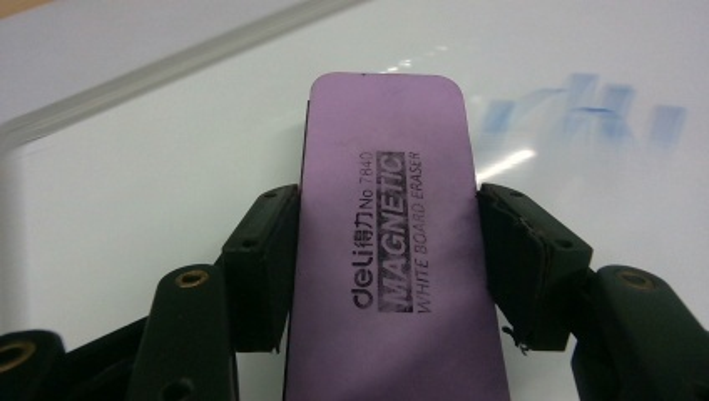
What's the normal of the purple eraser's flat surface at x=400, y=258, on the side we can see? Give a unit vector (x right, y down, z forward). (0.04, -0.42, -0.91)
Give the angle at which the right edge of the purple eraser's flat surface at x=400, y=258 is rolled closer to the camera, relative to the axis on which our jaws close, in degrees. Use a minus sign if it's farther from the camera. -2
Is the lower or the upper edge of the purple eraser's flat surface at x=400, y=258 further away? The upper edge
